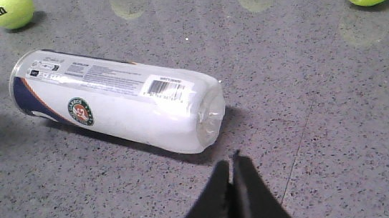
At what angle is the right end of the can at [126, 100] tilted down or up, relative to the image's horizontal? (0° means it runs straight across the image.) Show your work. Ends: right [222, 122]; left [11, 75]
Result: down by 13 deg
